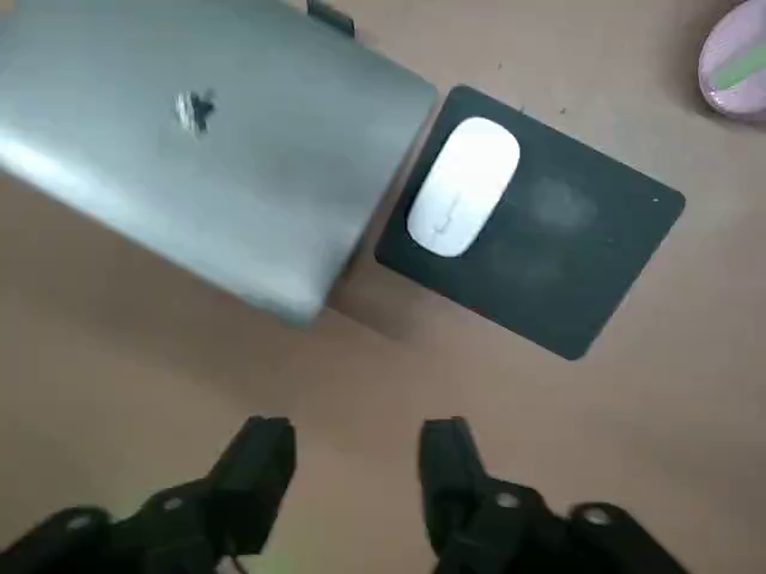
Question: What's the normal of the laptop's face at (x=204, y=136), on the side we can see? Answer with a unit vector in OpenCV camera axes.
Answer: (0.02, -0.03, -1.00)

